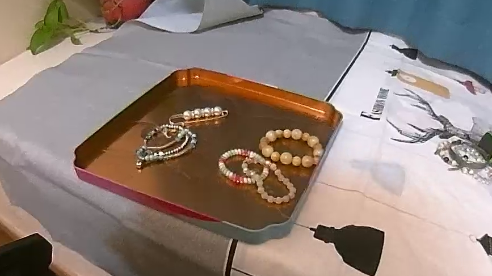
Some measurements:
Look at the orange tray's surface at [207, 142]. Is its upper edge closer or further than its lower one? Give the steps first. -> Normal (right, down, forward): x=0.03, y=-0.82, z=-0.57
Result: further
